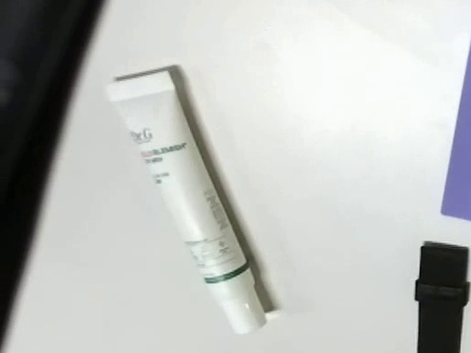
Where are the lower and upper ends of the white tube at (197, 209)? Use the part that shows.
(252, 330) and (135, 75)
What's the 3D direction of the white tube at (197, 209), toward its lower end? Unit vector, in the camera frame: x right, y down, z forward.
(0.33, 0.93, 0.17)
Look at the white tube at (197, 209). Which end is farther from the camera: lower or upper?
Lower.
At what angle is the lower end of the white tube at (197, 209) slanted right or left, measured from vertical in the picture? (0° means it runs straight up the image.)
Right by 25 degrees.
